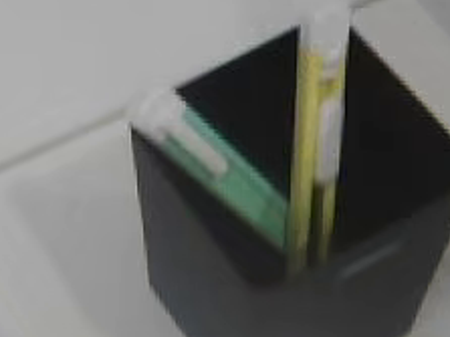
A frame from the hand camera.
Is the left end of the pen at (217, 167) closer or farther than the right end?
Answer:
Closer.
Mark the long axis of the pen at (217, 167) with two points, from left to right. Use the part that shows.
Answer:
(140, 101) and (293, 233)
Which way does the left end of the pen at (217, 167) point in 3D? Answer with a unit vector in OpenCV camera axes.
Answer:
[-0.59, -0.50, -0.63]
